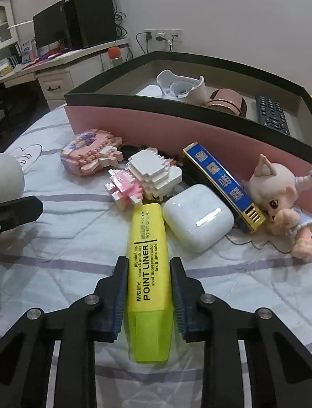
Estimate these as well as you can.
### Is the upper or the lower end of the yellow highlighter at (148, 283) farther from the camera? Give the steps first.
Ends: lower (151, 362); upper (146, 203)
Axis, upper to lower (right, down, forward): (0.05, 0.76, -0.65)
Result: upper

